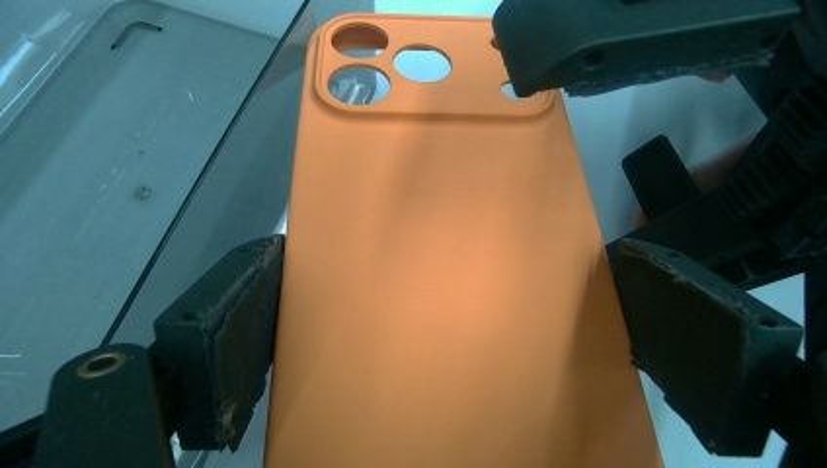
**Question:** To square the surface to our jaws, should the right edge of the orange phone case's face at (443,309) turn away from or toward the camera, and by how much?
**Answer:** Turn it toward the camera by 5 degrees

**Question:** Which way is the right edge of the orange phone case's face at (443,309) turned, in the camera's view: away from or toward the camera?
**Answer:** Away

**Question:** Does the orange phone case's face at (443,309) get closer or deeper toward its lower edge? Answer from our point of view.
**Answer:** Closer

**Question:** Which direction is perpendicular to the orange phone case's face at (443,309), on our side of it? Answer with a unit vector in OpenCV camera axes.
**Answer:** [0.09, -0.36, -0.93]

